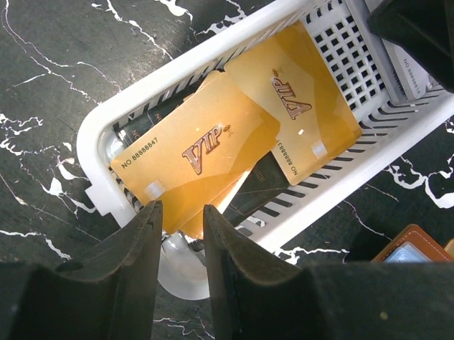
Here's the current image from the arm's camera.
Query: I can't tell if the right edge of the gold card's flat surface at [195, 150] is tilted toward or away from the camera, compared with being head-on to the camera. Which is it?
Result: away from the camera
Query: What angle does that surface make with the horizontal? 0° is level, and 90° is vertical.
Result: 3°
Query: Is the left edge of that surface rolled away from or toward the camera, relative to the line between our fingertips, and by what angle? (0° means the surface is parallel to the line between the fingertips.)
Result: toward the camera by 12°
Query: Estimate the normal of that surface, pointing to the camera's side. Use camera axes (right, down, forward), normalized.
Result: x=0.34, y=-0.03, z=-0.94
